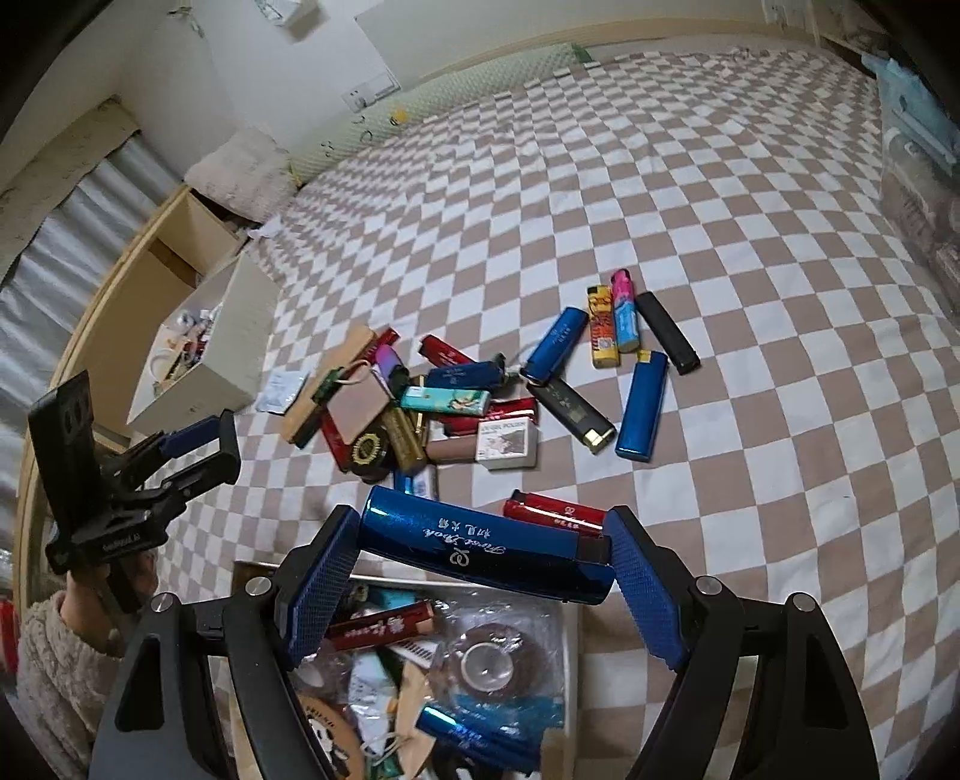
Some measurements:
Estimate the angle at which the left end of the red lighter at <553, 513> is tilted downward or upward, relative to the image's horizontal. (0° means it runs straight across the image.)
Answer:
upward by 11 degrees
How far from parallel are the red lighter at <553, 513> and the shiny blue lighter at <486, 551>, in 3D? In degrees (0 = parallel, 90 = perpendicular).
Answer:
23 degrees
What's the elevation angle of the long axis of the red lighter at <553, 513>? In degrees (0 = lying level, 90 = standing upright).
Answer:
2 degrees
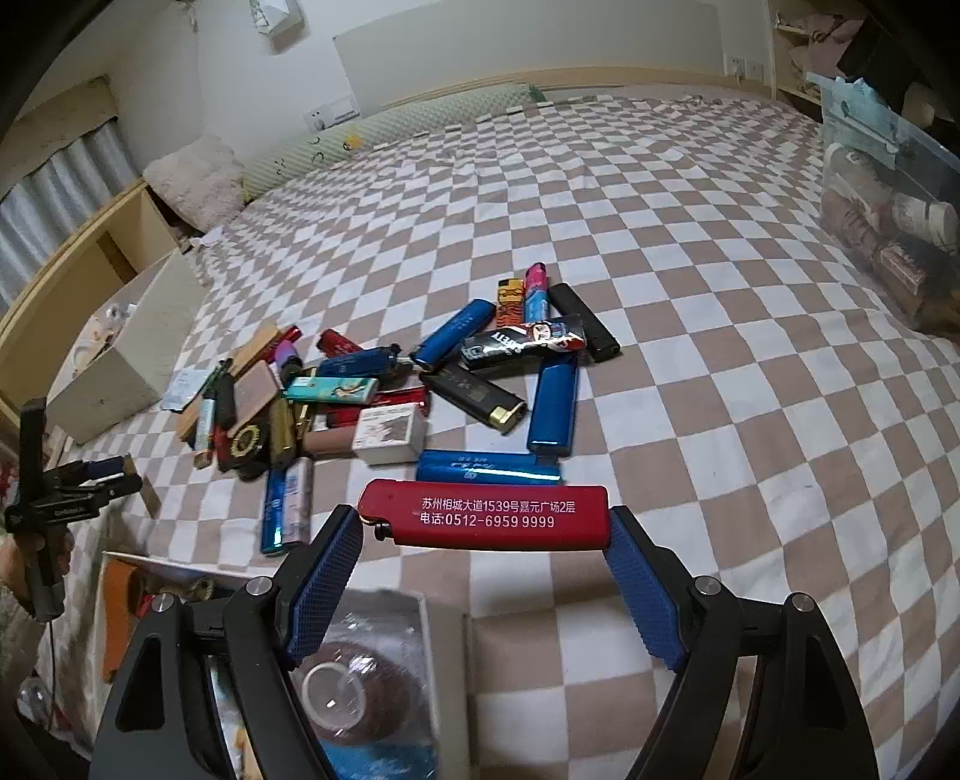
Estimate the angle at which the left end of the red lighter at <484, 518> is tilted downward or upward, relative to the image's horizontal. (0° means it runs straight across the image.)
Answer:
upward by 2 degrees
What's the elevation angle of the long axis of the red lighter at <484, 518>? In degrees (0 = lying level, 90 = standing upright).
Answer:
13 degrees
